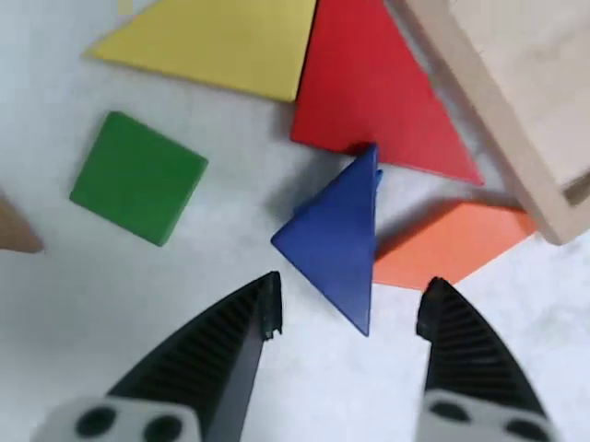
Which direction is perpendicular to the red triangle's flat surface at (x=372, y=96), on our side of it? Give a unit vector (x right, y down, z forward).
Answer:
[0.02, 0.19, -0.98]
